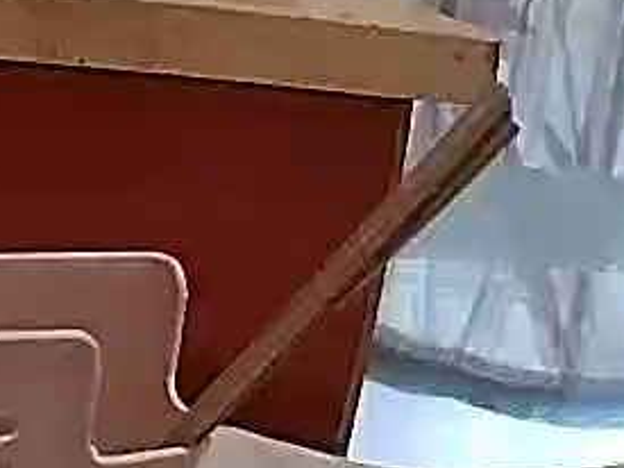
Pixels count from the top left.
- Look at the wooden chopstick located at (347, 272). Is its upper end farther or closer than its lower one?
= Closer.
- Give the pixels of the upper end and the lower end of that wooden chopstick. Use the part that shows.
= (510, 100) and (177, 438)
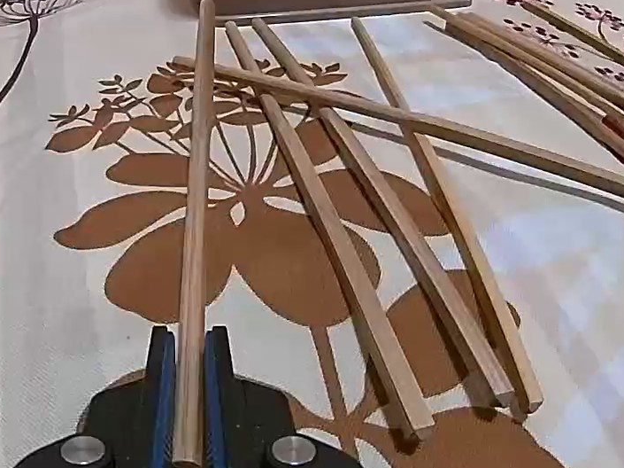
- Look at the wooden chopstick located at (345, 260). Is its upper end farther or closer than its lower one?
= Farther.
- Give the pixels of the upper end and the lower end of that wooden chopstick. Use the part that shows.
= (260, 85) and (420, 438)
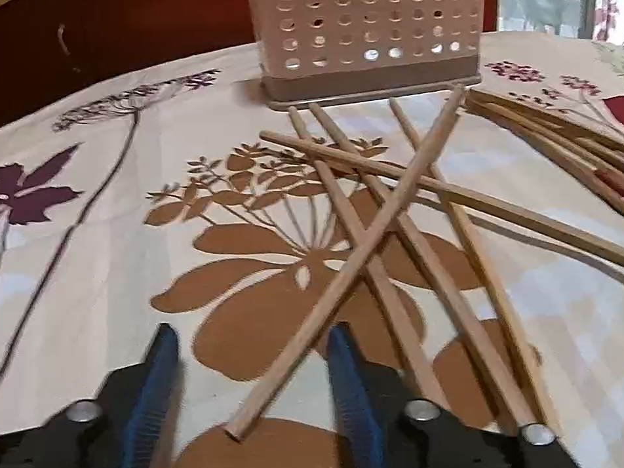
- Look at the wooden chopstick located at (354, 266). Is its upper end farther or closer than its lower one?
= Farther.
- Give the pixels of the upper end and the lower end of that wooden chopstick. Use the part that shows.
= (464, 89) and (228, 434)
